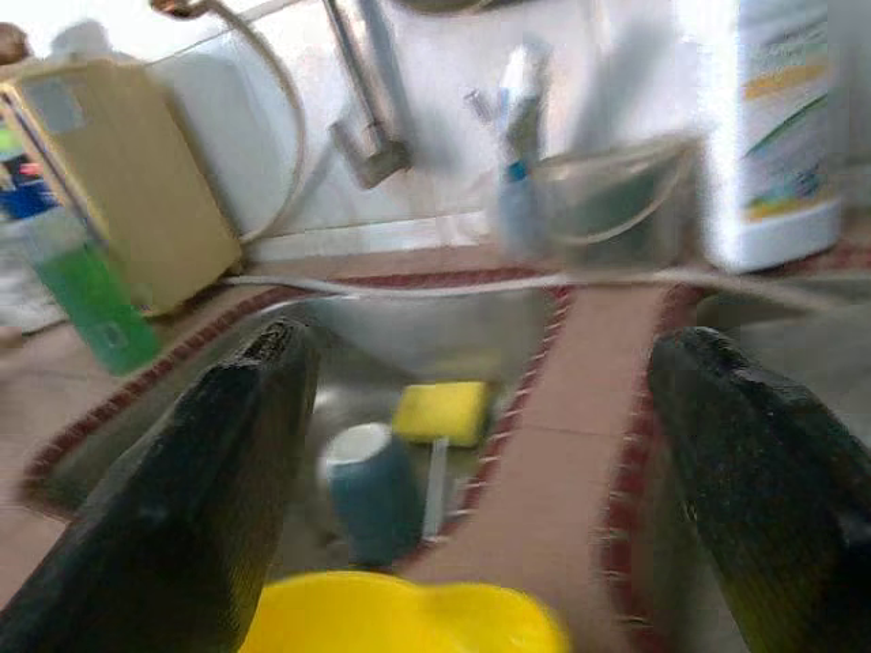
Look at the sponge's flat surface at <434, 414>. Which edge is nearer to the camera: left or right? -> Right
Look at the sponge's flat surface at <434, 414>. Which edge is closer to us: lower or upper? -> Lower
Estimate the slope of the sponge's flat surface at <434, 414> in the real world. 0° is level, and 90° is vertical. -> 19°
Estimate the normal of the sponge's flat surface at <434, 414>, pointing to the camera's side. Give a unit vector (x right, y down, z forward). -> [-0.42, -0.61, -0.67]
